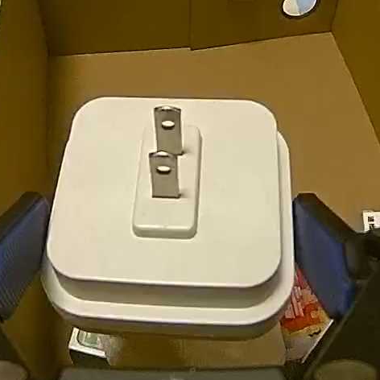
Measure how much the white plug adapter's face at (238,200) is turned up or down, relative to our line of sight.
31° up
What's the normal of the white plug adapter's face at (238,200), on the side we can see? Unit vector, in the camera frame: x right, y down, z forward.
(-0.01, -0.53, -0.85)
